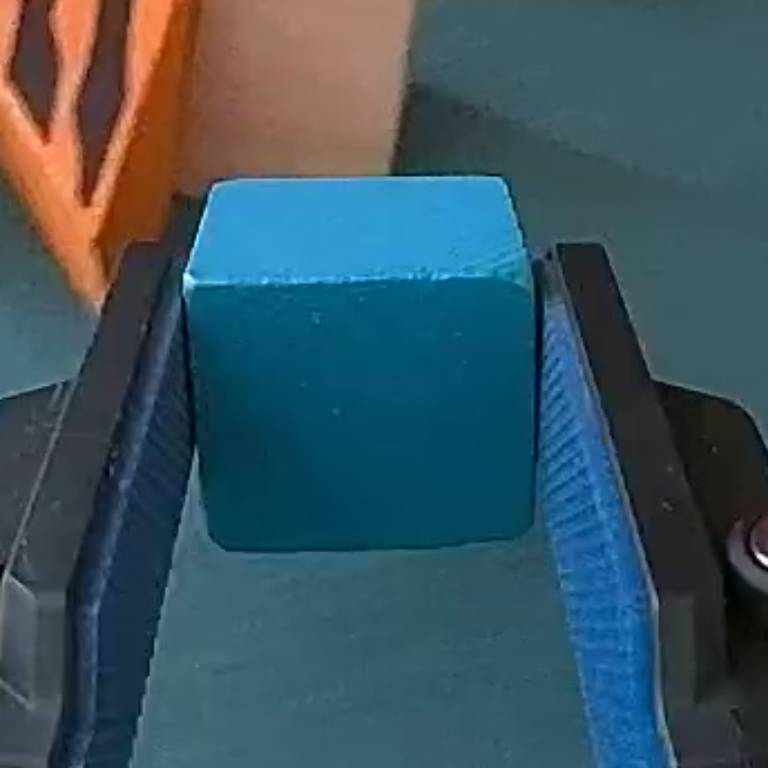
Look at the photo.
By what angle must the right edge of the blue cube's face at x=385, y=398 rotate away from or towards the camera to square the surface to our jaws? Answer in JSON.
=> {"turn": "towards", "degrees": 1}
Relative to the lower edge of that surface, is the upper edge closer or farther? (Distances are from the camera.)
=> Closer.
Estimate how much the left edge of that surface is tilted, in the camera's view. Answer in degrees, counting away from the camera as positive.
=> -2
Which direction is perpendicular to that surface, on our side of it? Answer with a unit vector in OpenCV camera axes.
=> x=0.03, y=0.51, z=-0.86
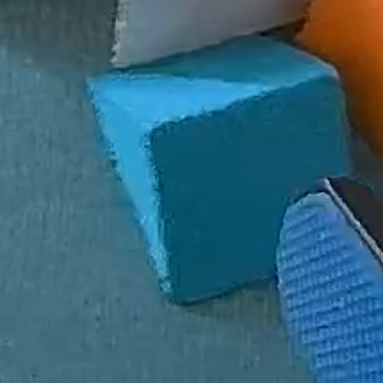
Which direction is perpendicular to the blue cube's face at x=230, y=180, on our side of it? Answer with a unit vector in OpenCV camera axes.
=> x=0.33, y=0.29, z=-0.90
